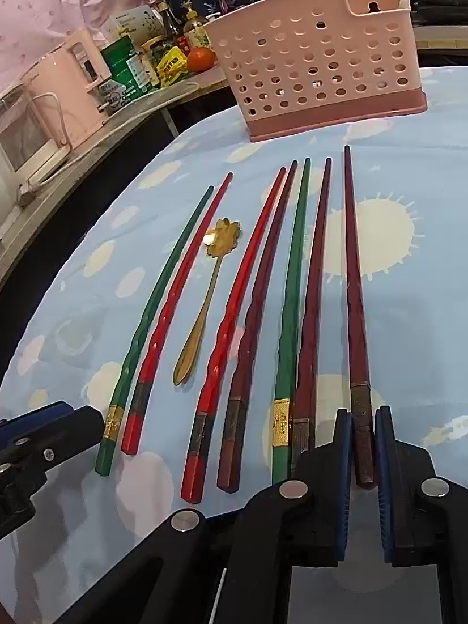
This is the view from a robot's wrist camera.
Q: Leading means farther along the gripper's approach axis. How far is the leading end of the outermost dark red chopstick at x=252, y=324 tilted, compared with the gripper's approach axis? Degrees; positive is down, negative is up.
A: -41
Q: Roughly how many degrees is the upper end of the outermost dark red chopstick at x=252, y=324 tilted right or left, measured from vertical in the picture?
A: 12 deg right.
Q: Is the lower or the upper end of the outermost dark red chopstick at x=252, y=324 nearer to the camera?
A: Lower.
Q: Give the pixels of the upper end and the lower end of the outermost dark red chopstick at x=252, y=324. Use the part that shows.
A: x=295, y=160 and x=227, y=492
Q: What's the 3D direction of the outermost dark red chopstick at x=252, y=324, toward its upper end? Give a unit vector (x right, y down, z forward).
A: [0.21, -0.80, 0.57]
